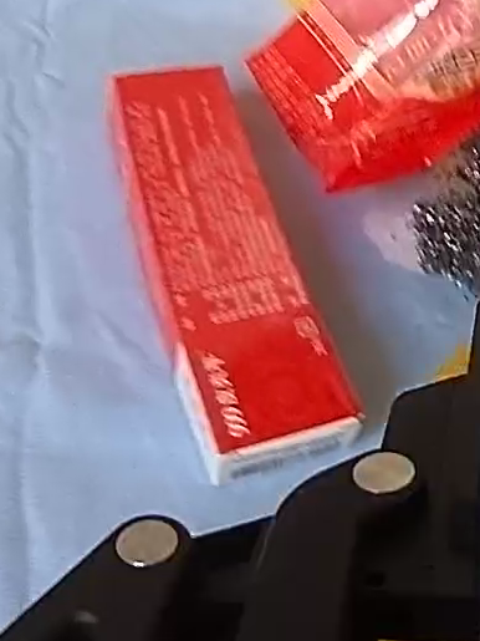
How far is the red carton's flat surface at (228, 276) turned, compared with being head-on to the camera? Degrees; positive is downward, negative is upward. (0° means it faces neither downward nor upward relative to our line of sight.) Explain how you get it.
Normal (right, down, forward): (0.07, -0.50, -0.86)
Result: -33
